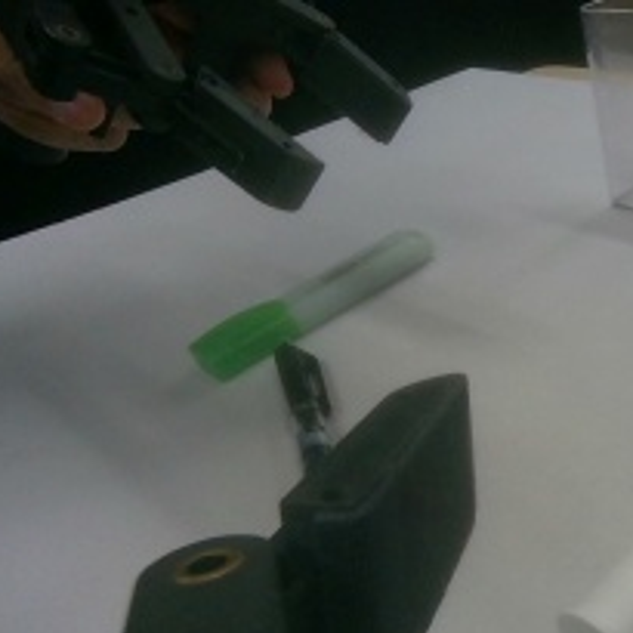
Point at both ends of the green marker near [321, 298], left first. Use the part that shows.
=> [201, 363] and [429, 240]
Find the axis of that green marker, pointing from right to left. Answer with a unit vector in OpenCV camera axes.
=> (-0.81, 0.50, -0.30)
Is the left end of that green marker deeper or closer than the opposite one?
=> closer
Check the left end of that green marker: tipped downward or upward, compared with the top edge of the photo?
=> downward
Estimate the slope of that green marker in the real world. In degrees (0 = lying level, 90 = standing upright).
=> 1 degree
